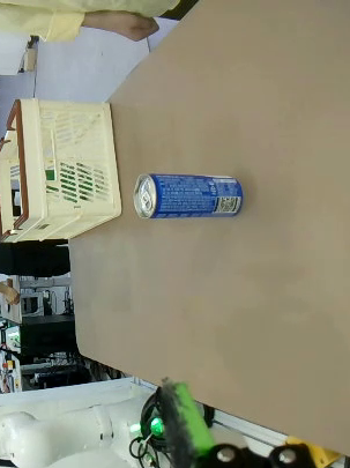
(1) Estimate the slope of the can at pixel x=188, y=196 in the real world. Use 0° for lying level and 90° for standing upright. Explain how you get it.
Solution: Ends: left x=134, y=194; right x=242, y=200
Axis, right to left (right, down, forward): x=-0.90, y=-0.01, z=-0.43
Up: x=-0.85, y=0.03, z=-0.52
Result: 84 deg
